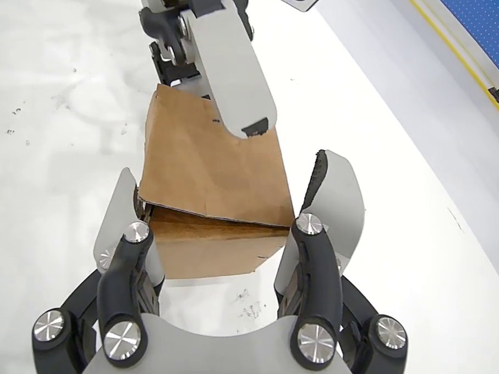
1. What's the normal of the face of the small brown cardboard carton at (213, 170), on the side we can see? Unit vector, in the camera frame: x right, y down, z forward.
x=0.40, y=-0.44, z=-0.80
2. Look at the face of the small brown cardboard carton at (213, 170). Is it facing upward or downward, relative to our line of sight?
up
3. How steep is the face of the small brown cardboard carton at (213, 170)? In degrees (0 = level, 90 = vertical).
9°
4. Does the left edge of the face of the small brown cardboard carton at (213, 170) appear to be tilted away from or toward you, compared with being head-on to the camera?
toward
